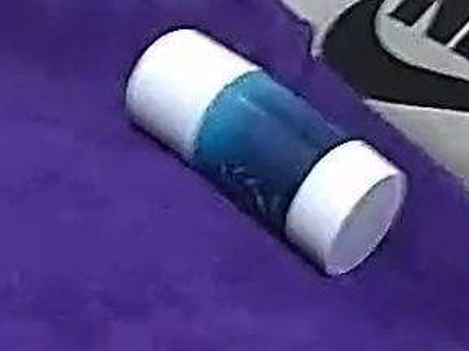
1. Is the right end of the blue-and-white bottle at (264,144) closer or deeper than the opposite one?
Closer
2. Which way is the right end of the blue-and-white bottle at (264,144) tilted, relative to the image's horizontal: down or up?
Down
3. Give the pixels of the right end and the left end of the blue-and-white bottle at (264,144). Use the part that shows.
(382,243) and (139,55)
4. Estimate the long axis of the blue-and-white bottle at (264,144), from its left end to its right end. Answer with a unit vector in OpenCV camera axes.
(0.71, 0.55, -0.43)
